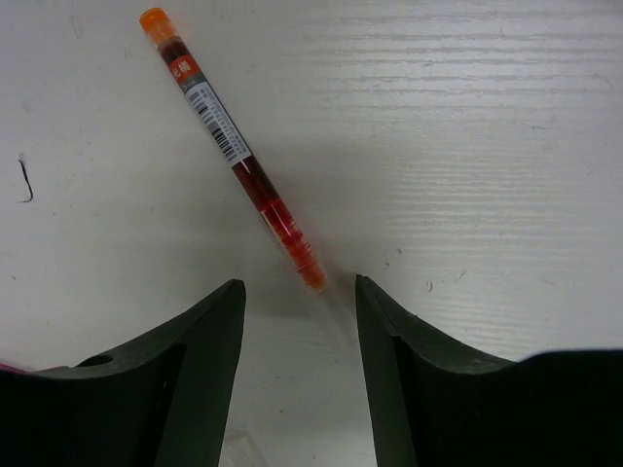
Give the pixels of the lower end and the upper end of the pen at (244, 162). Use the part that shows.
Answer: (324, 289) and (147, 10)
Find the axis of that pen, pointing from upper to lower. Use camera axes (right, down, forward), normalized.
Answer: x=0.52, y=0.84, z=0.14
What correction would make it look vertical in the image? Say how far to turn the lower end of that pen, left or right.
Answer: Turn it 32 deg left
